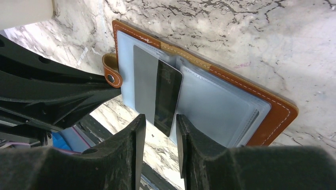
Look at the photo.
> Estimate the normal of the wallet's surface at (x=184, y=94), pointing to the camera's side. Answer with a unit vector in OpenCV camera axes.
x=-0.63, y=0.45, z=-0.63
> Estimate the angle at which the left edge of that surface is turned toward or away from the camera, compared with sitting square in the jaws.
39° away
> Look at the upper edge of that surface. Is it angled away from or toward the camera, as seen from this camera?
toward
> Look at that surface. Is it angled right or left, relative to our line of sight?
left
